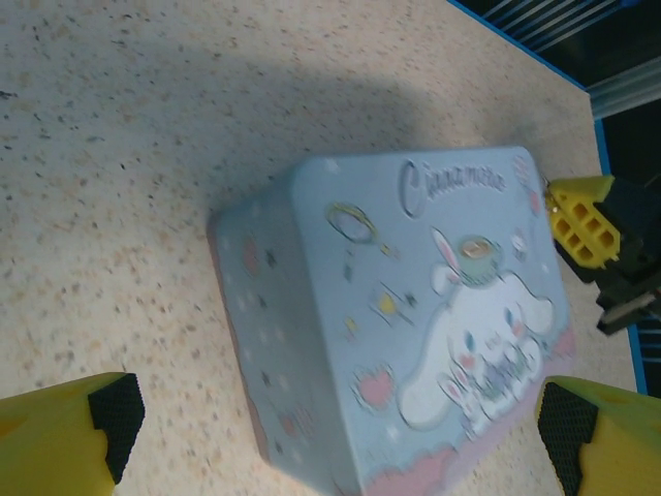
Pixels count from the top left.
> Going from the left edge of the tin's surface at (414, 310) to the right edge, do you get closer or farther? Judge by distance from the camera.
Farther.
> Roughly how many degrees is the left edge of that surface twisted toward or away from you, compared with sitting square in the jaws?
Toward by 39°.
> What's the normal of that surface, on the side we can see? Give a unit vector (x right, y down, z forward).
[0.61, -0.14, -0.78]
